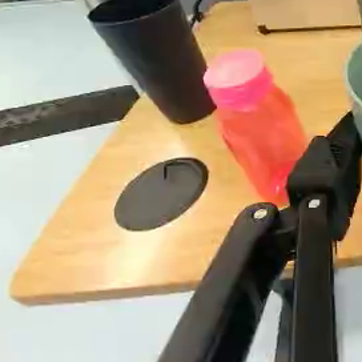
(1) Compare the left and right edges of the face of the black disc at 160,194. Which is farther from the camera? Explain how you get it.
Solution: Normal (right, down, forward): (-0.45, -0.56, -0.70)
Result: left
